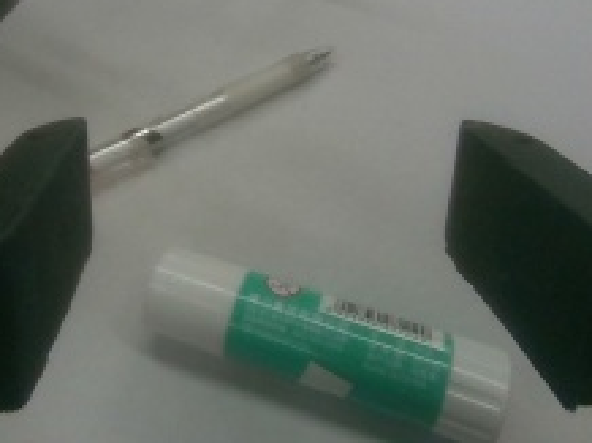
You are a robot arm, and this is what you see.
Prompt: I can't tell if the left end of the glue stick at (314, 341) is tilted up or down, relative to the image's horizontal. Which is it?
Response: up

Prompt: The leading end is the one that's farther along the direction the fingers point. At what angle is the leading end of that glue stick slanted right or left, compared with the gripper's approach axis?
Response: left by 70 deg

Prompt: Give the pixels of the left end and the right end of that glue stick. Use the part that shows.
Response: (149, 285) and (505, 405)

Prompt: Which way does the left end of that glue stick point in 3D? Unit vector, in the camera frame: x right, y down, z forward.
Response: (-0.96, -0.26, 0.12)

